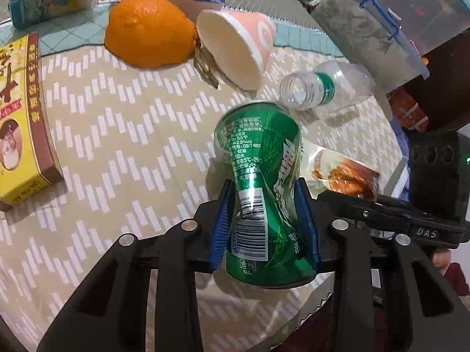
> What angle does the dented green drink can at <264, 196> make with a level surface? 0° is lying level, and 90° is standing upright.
8°
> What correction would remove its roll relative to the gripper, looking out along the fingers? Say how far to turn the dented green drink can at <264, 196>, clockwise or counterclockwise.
turn it 2° clockwise
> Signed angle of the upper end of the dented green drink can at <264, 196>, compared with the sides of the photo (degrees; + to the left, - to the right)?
1
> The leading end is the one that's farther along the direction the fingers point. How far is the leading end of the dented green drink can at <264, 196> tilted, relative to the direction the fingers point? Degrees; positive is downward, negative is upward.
-53
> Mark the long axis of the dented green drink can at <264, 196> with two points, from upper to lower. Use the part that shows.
<263, 100> and <267, 290>
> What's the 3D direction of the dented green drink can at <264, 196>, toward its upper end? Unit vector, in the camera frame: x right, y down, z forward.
[0.02, -0.98, 0.19]
